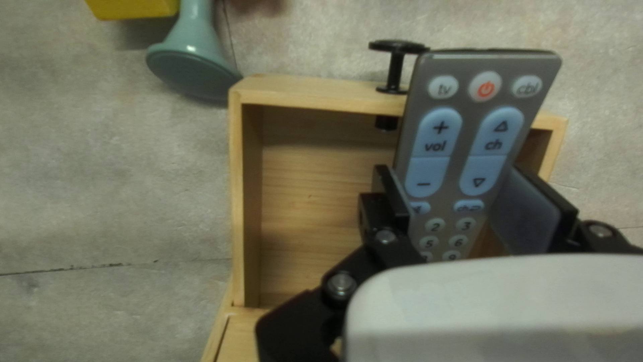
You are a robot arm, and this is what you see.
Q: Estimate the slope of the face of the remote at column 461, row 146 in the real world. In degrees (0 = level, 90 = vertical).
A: 13 degrees
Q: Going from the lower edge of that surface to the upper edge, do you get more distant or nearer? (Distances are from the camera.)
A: nearer
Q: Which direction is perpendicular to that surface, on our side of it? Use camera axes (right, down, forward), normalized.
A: x=0.06, y=0.61, z=-0.79
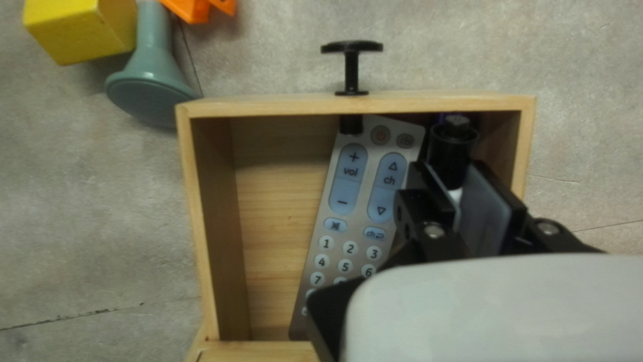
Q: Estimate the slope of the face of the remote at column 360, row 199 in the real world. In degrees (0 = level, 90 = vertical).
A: 5 degrees
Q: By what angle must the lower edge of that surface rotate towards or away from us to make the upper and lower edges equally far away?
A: turn it 18 degrees towards us
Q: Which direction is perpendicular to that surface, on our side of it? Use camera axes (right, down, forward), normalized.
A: x=-0.04, y=0.26, z=-0.97
